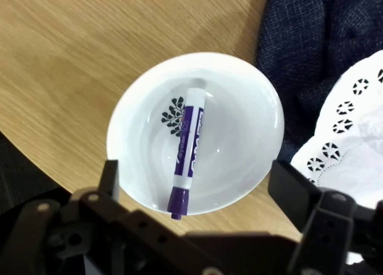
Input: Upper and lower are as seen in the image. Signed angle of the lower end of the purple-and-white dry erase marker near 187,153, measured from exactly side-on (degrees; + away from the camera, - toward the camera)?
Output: -3
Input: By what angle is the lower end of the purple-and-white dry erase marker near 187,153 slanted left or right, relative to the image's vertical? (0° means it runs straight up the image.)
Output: left by 9 degrees
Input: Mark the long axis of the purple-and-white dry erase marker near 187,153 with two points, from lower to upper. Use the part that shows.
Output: 176,219 and 197,87
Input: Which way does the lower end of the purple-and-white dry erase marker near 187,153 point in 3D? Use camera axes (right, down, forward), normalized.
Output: (-0.15, 0.98, -0.11)
